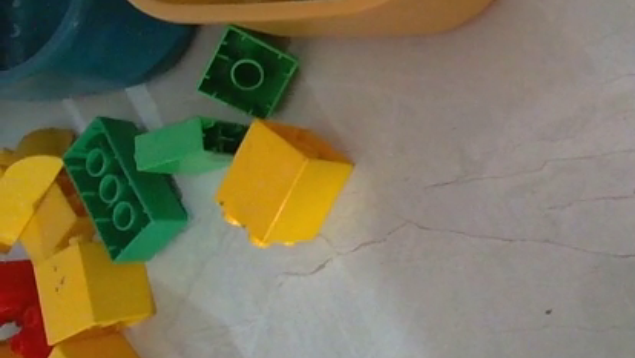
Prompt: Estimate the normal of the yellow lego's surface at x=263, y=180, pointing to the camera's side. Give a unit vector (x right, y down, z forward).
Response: x=-0.59, y=-0.06, z=-0.80

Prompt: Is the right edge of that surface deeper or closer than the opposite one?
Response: Closer

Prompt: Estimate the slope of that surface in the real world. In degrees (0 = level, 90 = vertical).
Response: 0°

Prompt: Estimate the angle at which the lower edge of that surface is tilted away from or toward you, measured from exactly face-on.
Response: 4° toward me

